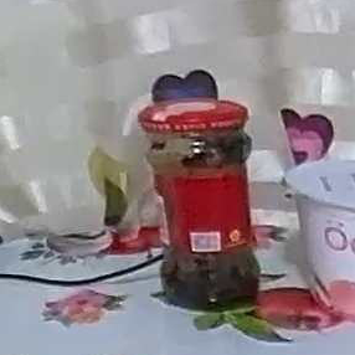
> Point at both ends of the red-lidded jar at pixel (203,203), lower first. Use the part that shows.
(212,308) and (191,98)
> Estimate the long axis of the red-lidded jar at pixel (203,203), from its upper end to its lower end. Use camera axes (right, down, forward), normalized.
(0.09, 0.95, 0.28)
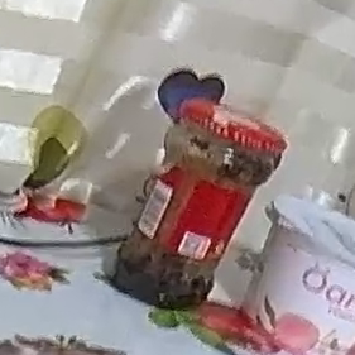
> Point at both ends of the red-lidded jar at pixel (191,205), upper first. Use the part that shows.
(234,109) and (149,304)
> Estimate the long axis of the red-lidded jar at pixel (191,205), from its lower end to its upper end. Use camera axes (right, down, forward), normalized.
(0.35, -0.91, -0.24)
